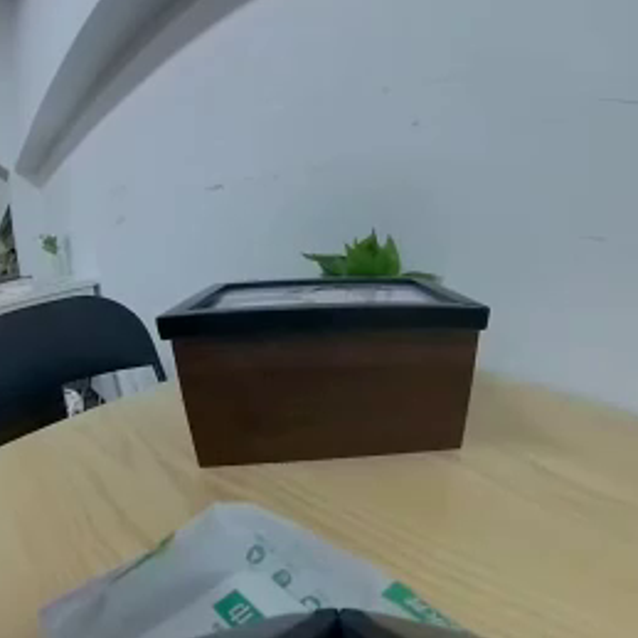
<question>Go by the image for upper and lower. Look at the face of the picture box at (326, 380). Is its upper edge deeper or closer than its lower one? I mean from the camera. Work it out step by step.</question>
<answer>Normal (right, down, forward): [0.06, 0.23, -0.97]
Result: Closer</answer>
